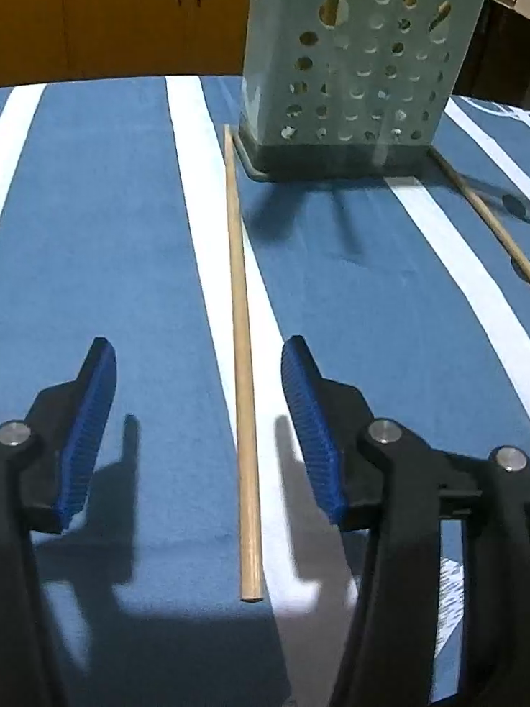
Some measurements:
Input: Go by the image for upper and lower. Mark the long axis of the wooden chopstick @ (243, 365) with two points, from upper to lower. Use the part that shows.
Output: (227, 125) and (251, 601)
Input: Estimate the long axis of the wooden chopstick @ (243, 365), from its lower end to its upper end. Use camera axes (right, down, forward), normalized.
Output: x=-0.08, y=-0.84, z=0.53
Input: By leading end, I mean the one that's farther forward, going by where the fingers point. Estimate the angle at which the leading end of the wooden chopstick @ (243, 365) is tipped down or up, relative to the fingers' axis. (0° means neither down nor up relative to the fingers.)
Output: 28 degrees up
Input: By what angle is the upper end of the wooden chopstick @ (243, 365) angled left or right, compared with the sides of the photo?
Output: 3 degrees left
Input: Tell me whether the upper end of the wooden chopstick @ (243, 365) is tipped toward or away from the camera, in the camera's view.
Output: Away
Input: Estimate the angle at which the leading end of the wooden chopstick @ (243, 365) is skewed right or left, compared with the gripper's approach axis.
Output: 1 degree right
